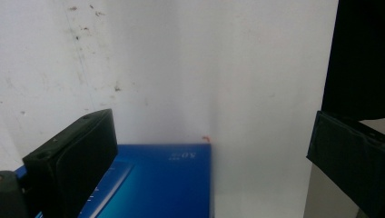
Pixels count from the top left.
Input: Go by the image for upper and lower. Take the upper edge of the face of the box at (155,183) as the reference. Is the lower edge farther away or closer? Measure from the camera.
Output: closer
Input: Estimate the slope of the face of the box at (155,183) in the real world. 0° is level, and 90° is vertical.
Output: 89°
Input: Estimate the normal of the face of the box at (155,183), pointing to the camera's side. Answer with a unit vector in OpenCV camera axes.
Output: x=-0.06, y=-0.92, z=-0.38
